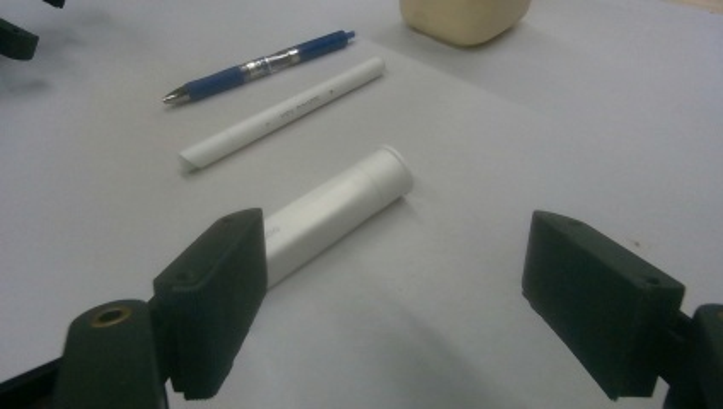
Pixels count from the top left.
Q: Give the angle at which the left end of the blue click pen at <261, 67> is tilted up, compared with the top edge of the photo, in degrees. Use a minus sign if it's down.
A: -19
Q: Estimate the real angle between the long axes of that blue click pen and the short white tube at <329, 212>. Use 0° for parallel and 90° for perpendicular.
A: 8 degrees
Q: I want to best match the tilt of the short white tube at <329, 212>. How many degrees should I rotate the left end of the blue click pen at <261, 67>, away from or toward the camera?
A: turn it 3 degrees away from the camera
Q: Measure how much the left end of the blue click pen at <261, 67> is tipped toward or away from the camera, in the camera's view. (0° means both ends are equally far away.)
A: 18 degrees toward
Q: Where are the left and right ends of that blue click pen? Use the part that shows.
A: <164, 101> and <354, 34>
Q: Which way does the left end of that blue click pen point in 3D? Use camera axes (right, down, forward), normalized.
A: x=-0.81, y=0.45, z=-0.36
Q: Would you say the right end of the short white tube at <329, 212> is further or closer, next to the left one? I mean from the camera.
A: further
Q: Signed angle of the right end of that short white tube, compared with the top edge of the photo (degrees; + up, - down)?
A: 34
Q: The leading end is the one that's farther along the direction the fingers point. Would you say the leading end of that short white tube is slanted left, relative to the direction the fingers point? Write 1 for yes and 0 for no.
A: 0
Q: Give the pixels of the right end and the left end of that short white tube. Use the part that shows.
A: <404, 161> and <252, 265>
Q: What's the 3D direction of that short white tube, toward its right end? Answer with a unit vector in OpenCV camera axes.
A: x=0.79, y=-0.55, z=0.27
